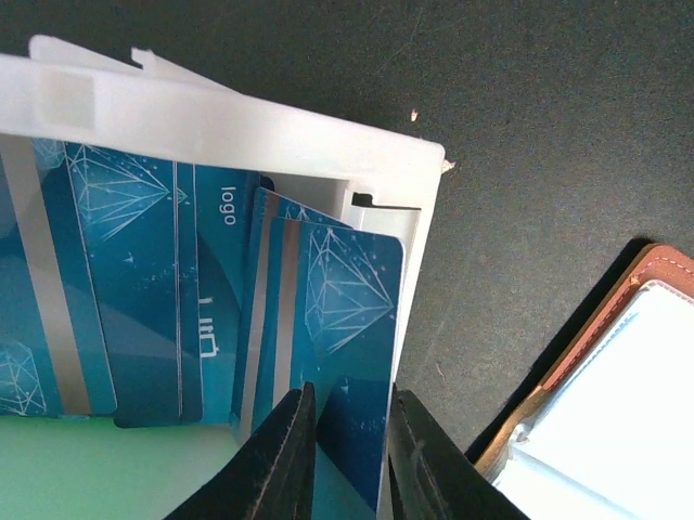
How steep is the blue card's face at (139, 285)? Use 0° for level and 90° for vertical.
9°
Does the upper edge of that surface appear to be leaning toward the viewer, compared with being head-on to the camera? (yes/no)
Yes
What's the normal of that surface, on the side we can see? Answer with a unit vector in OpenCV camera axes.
(0.06, 0.30, -0.95)
